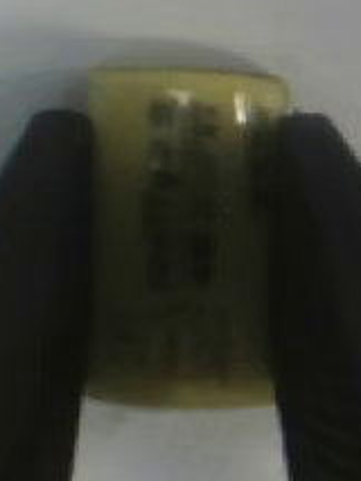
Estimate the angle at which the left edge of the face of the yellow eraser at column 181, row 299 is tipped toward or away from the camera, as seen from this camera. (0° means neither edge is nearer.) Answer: 0 deg
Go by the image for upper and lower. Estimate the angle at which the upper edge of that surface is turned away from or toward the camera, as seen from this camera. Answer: 10 deg toward the camera
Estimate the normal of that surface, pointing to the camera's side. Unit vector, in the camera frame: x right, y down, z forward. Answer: x=0.00, y=0.13, z=-0.99
